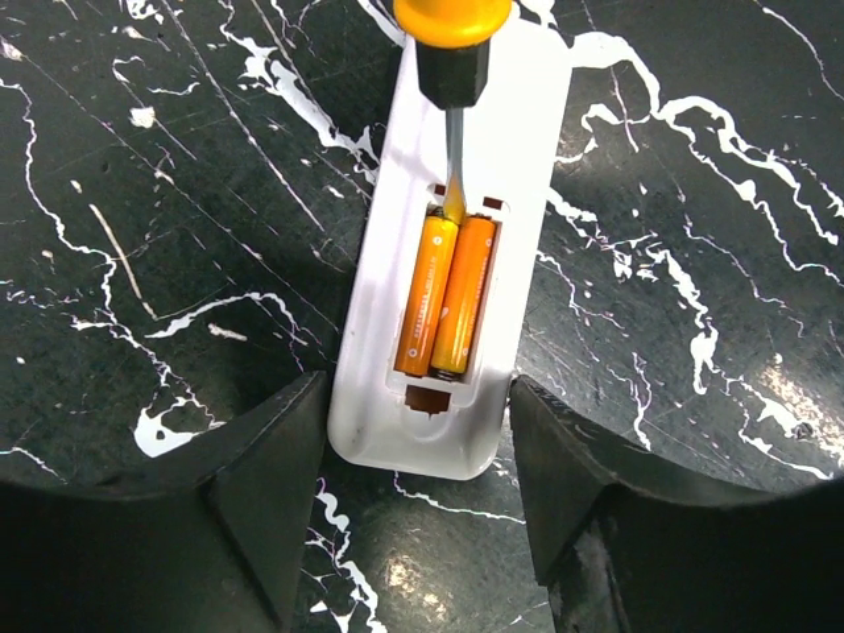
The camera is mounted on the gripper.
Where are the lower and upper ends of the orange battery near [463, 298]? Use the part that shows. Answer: [445, 377] and [481, 217]
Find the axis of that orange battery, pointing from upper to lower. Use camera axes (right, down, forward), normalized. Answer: x=-0.22, y=0.97, z=-0.03
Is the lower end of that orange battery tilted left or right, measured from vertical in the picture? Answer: Left
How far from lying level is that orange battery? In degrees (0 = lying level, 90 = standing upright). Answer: 1°
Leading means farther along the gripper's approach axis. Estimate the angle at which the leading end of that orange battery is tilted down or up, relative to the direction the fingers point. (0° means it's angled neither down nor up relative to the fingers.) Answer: Up by 39°
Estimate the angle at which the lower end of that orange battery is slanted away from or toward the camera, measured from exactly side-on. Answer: Toward the camera by 5°
